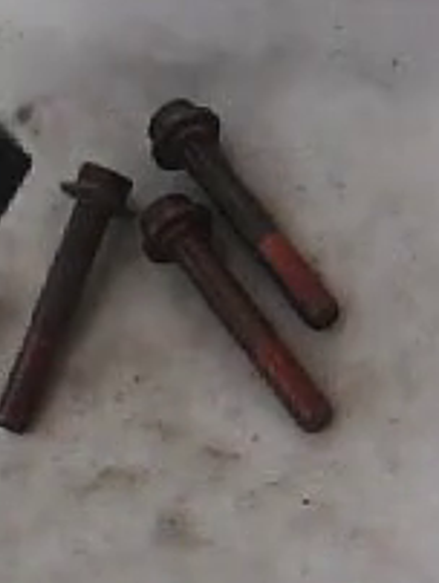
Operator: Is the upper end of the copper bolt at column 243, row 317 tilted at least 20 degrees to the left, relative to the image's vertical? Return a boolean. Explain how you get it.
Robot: Ends: upper column 155, row 203; lower column 327, row 428
Result: True
